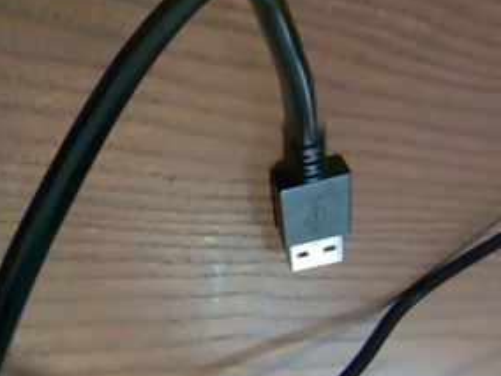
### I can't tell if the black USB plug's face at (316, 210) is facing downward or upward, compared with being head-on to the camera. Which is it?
down

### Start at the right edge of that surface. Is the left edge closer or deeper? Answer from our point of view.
closer

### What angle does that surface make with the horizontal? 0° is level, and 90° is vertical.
19°

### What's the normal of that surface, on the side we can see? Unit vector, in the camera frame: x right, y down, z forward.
(0.43, 0.64, -0.64)

